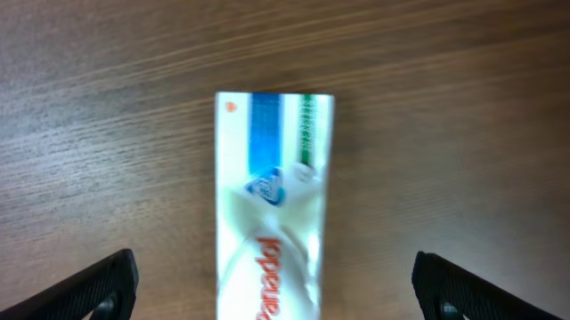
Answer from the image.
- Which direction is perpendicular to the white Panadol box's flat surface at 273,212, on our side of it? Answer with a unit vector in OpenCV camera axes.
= (-0.06, 0.14, -0.99)
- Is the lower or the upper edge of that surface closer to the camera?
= upper
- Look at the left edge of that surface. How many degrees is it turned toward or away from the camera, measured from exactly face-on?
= away by 6°
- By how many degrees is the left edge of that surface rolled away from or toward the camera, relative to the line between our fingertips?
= away by 3°
